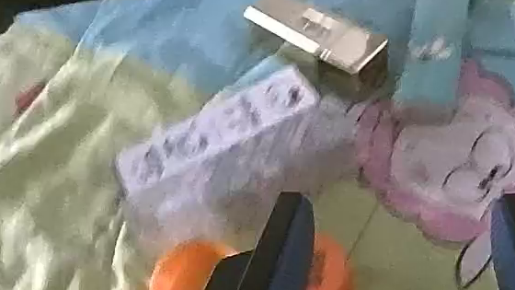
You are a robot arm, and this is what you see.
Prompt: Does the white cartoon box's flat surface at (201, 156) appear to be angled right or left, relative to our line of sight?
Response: left

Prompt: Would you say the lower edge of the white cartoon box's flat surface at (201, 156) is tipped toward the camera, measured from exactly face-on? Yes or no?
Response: yes

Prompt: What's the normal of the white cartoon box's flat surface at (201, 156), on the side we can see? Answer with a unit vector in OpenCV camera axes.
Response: (-0.32, -0.72, -0.61)

